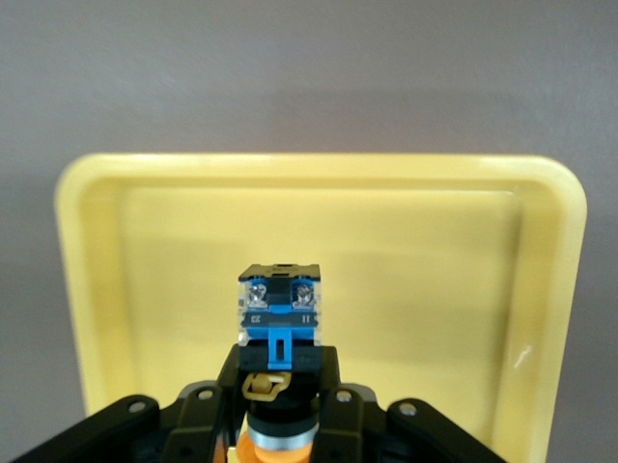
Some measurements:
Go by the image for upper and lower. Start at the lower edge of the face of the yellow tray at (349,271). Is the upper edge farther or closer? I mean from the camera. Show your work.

Normal (right, down, forward): x=-0.07, y=0.21, z=-0.97
Result: Closer

